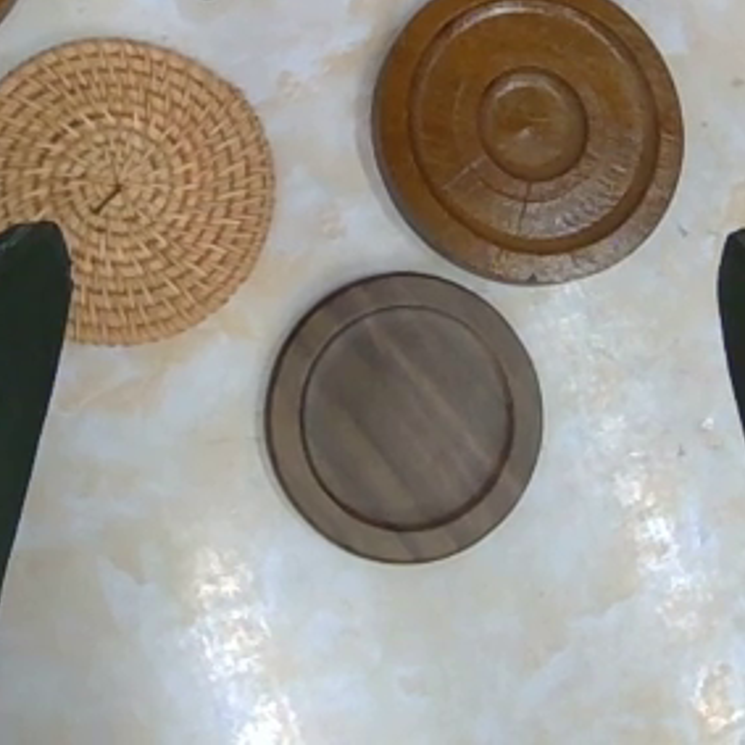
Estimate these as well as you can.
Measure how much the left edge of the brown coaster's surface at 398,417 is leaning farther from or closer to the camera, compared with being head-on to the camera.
13° closer
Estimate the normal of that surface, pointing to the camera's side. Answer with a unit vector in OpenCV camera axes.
x=0.21, y=-0.03, z=-0.98
